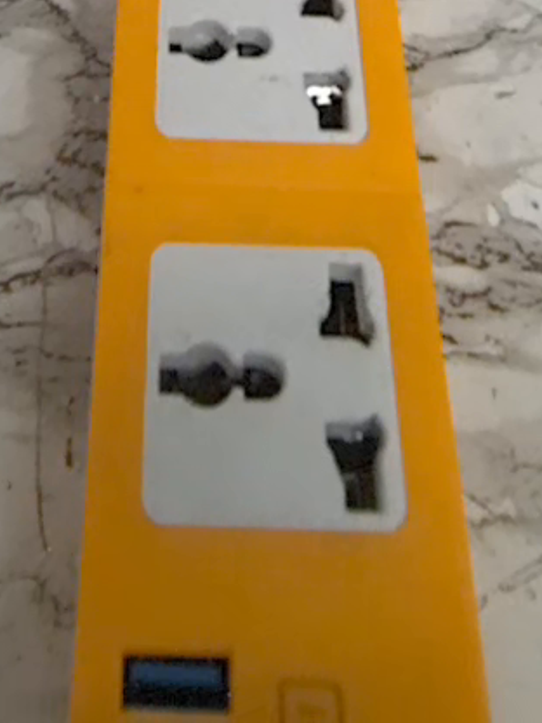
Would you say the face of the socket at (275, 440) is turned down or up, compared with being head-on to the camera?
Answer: up
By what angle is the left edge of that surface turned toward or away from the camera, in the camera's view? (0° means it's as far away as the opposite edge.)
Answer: 6 deg toward
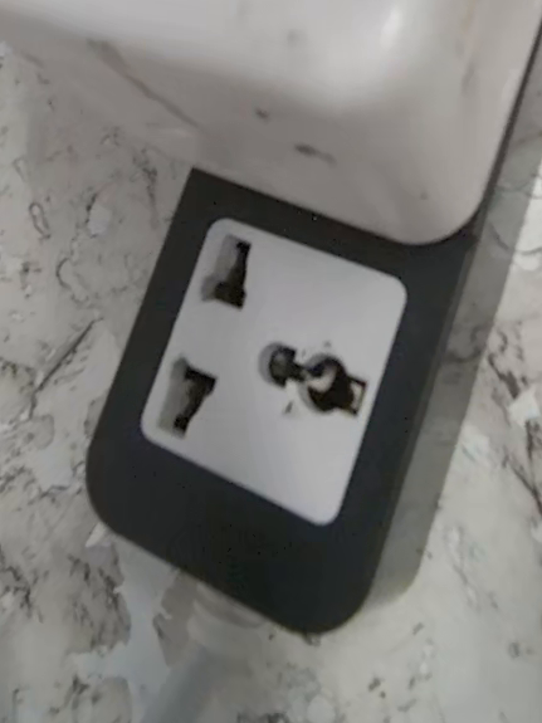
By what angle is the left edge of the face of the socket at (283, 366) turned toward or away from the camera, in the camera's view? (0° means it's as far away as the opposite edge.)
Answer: 20 deg away
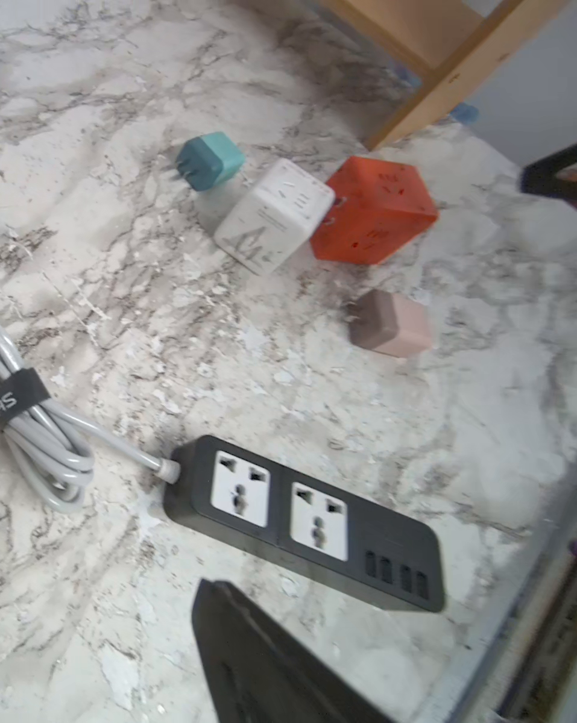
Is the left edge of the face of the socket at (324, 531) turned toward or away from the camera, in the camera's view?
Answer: toward
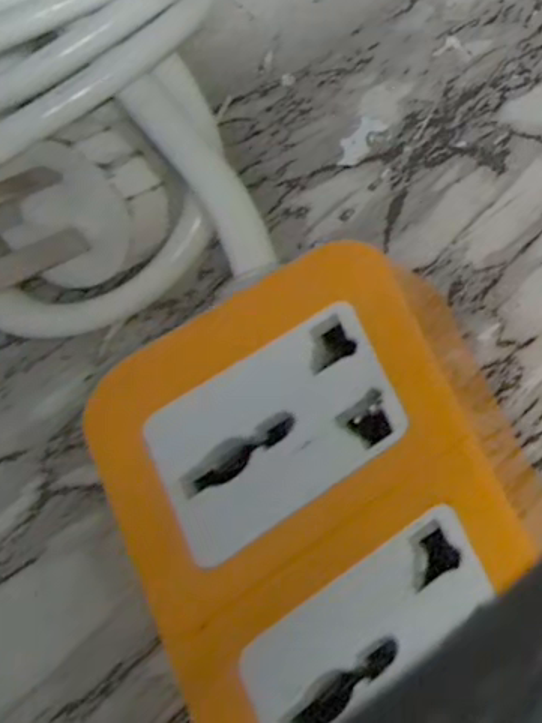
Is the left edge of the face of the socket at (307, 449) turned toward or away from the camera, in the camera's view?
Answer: away
